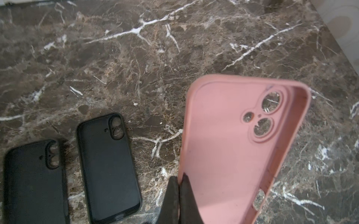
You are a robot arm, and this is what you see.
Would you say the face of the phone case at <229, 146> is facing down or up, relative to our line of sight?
Down

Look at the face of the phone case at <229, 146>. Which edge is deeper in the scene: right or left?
The right edge

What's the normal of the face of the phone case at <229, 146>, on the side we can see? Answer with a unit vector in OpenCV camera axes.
x=0.16, y=0.35, z=-0.92

